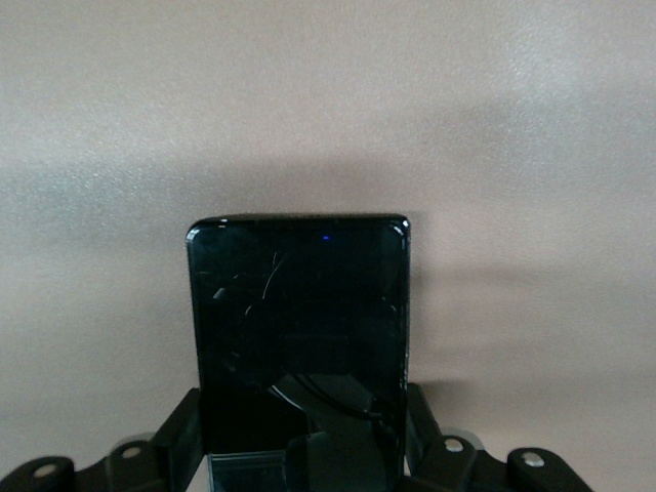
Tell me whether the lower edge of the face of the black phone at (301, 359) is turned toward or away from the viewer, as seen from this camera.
away from the viewer
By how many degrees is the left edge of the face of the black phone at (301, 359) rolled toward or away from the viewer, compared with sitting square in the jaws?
away from the viewer by 1°
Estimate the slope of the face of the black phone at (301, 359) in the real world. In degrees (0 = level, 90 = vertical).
4°
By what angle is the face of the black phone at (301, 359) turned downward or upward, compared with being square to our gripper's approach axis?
downward by 4°
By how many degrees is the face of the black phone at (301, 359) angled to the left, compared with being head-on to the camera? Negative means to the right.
6
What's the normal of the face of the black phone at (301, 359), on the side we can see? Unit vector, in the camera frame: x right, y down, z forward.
(-0.03, 0.15, -0.99)
